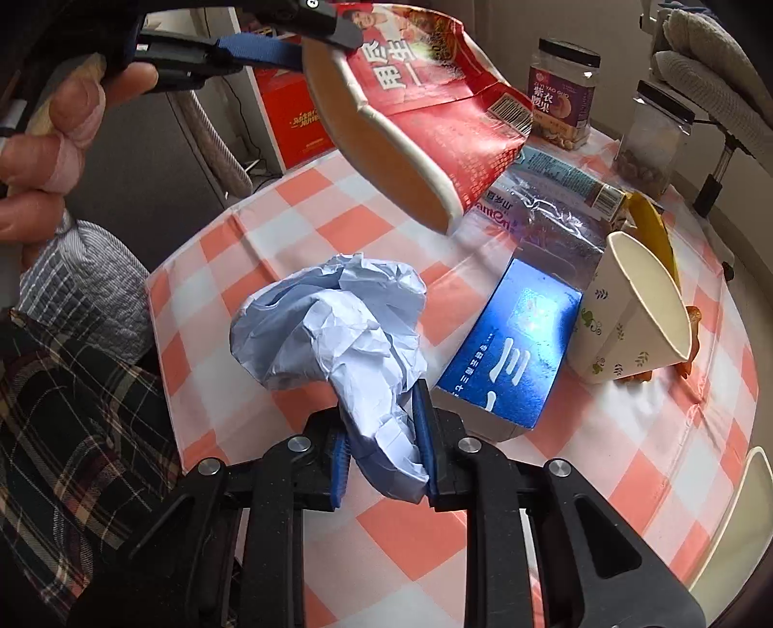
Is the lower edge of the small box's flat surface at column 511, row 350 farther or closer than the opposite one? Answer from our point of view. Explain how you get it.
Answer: Normal (right, down, forward): [-0.09, -0.53, -0.84]
Result: Closer
